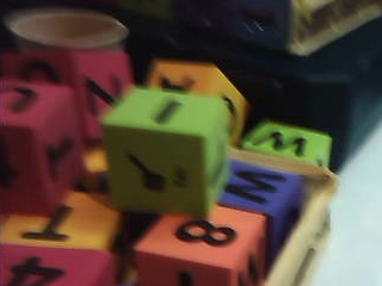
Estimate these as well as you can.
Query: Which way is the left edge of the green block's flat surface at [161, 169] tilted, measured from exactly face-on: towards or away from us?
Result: away
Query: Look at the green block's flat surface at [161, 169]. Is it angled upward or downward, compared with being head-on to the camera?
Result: down
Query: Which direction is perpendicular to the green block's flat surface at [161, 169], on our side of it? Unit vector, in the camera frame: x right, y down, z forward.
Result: (-0.28, 0.41, -0.86)
